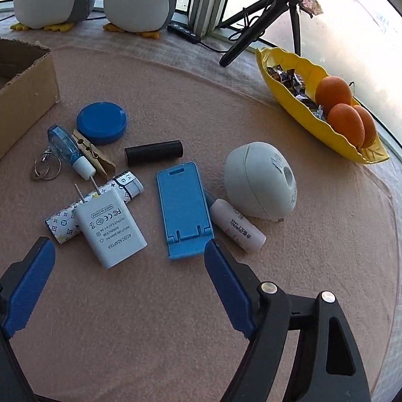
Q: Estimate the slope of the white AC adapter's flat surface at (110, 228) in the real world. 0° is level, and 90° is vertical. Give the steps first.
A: Normal (right, down, forward): x=0.50, y=-0.17, z=-0.85
Up: x=0.33, y=-0.41, z=-0.85
Result: 17°
